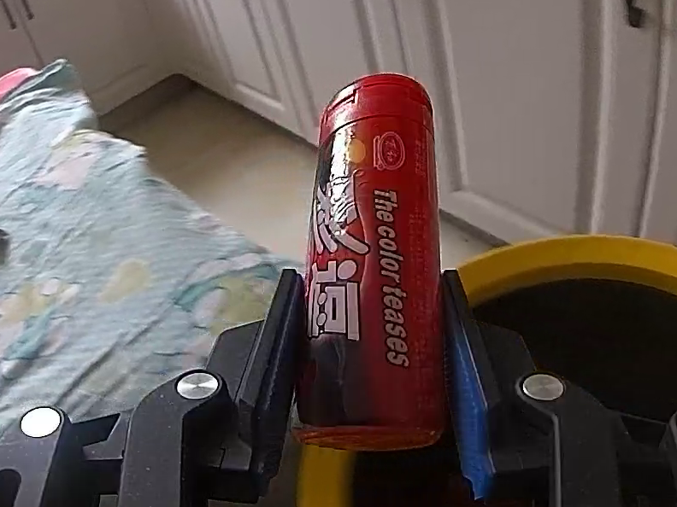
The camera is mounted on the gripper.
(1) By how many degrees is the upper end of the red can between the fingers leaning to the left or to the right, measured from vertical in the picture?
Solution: To the right by 1 deg.
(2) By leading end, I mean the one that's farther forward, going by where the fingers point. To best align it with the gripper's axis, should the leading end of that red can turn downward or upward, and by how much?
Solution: Turn it downward by 38 deg.
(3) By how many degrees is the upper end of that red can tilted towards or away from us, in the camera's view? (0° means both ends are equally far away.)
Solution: Away from us by 30 deg.
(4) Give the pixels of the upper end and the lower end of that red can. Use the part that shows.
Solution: (379, 74) and (373, 449)
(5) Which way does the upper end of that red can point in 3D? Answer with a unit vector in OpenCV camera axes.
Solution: (0.05, -0.89, 0.45)
